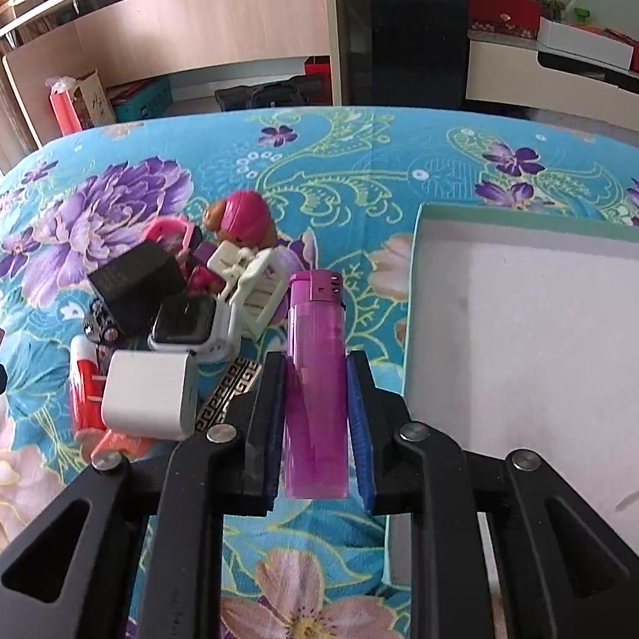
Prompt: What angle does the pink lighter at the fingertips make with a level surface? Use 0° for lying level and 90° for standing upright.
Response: 11°.

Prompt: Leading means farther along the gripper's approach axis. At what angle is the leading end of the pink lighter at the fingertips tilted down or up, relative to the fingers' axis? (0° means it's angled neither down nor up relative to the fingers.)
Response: 45° up.

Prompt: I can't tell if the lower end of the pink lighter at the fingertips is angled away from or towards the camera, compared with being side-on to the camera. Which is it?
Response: Towards the camera.

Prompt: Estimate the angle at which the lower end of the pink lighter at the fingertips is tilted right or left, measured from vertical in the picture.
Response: 1° left.

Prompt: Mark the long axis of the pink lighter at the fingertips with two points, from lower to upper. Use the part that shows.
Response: (x=314, y=498) and (x=318, y=269)

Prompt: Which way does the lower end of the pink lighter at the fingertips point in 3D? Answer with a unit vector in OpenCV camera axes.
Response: x=-0.01, y=0.93, z=-0.38

